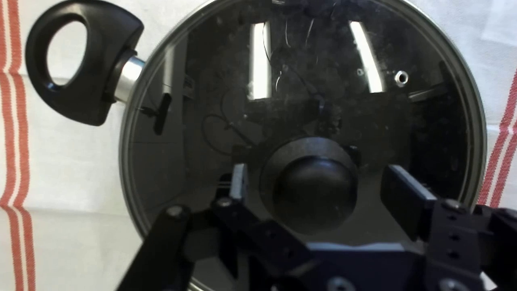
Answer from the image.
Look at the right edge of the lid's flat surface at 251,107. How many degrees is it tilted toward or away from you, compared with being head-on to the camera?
Toward by 7 degrees.
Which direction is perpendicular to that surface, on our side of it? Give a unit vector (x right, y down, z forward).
x=-0.10, y=0.22, z=-0.97
